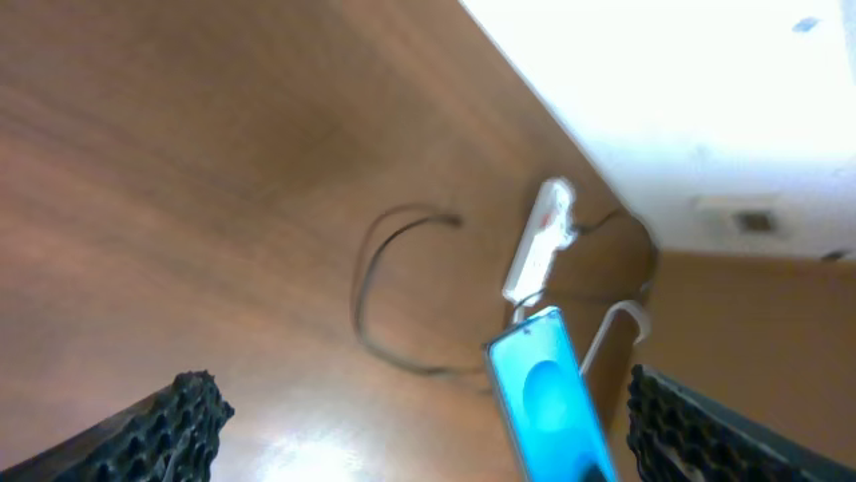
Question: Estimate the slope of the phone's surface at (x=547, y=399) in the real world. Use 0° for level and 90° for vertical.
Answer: 15 deg

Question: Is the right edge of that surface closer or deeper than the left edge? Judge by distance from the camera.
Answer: deeper

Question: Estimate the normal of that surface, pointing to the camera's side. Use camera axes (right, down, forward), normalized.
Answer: x=0.52, y=-0.17, z=-0.84

